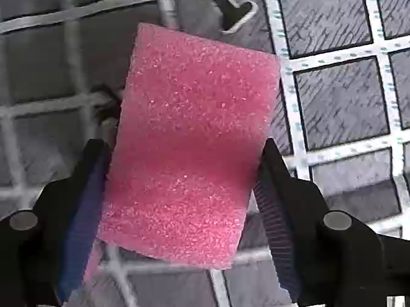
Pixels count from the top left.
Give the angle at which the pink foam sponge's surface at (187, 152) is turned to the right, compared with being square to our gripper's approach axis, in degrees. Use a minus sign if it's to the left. -5
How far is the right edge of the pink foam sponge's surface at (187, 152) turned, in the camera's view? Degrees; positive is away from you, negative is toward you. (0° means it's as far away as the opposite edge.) -3
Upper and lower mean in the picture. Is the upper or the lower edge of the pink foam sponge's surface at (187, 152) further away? the lower edge
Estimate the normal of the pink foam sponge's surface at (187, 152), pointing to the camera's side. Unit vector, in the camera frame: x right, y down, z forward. x=-0.01, y=0.18, z=-0.98
